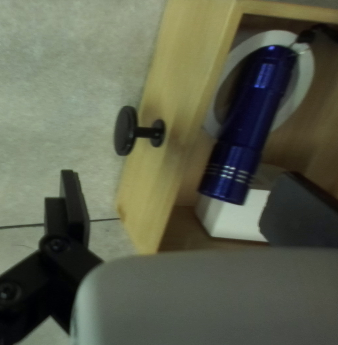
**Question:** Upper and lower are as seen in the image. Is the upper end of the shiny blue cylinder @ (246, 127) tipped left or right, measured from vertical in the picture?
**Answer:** Right.

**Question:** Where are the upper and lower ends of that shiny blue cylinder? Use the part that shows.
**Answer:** (277, 45) and (218, 199)

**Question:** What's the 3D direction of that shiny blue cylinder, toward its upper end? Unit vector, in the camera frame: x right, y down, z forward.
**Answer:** (0.32, -0.94, 0.07)

